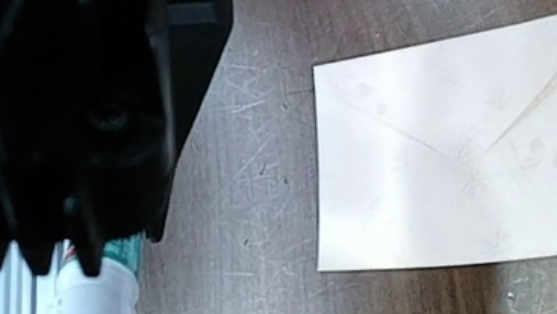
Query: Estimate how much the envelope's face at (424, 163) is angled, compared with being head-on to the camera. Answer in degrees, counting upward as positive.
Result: 9
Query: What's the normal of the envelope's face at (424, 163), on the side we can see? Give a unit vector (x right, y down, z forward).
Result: [-0.40, -0.18, -0.90]
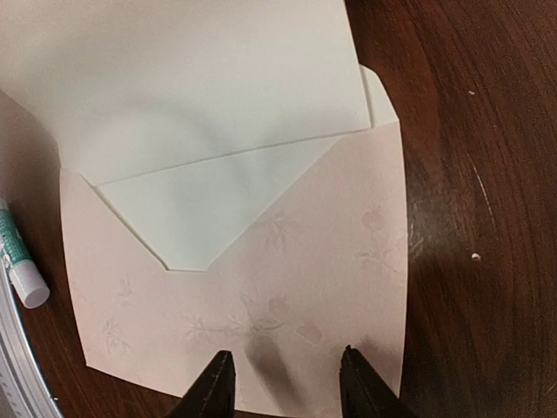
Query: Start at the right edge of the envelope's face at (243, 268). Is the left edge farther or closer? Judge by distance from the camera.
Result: farther
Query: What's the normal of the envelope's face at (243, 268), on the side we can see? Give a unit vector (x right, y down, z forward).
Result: [-0.26, 0.01, -0.97]
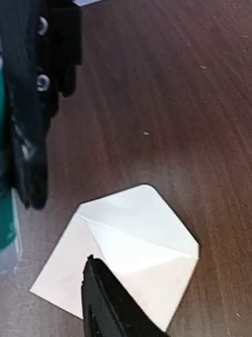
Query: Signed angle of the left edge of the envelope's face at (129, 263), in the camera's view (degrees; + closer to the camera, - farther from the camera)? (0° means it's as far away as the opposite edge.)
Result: -6
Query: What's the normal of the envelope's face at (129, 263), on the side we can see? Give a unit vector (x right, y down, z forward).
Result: [-0.13, -0.49, -0.86]
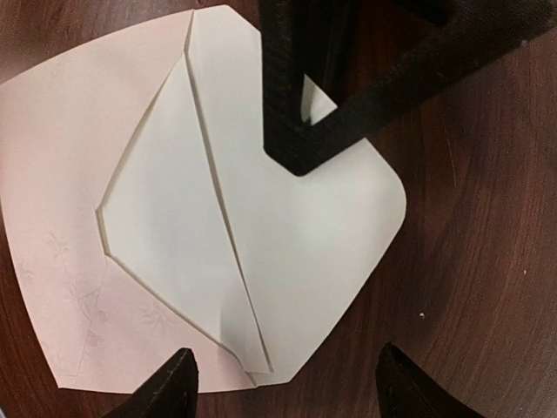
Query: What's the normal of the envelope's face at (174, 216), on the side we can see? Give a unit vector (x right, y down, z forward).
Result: [0.04, 0.15, -0.99]
